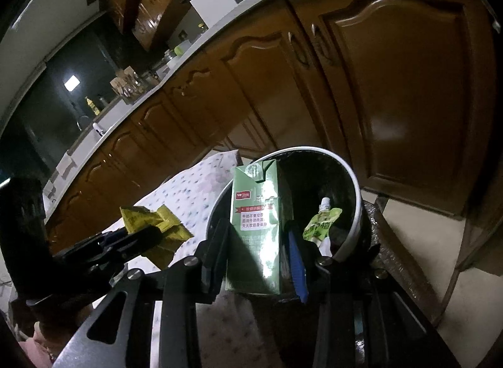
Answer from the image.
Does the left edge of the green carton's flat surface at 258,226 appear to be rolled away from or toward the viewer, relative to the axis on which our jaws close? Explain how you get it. Normal (right, down, forward): x=-0.37, y=-0.49, z=-0.79
Line between the fingertips: x=1.00, y=0.00, z=-0.03
Result: away from the viewer
